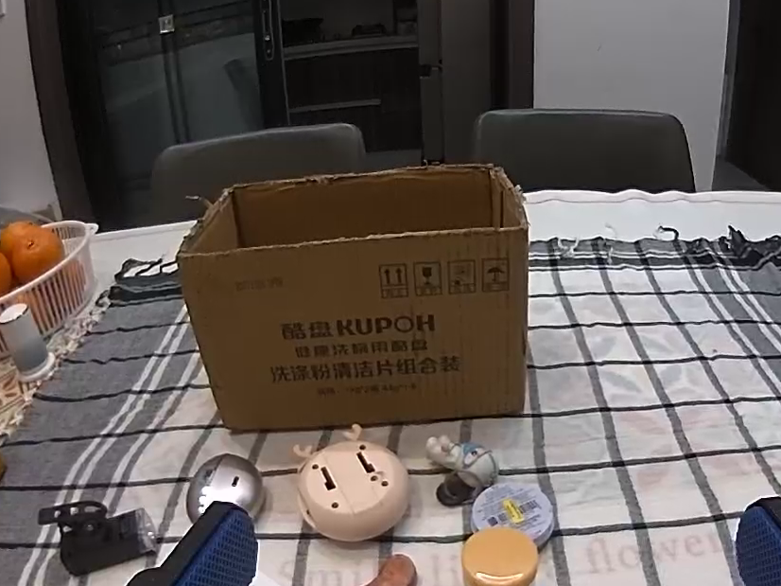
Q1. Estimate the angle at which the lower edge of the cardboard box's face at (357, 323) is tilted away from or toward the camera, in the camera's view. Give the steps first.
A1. Normal (right, down, forward): (-0.04, 0.48, -0.88)
Result: away by 32°

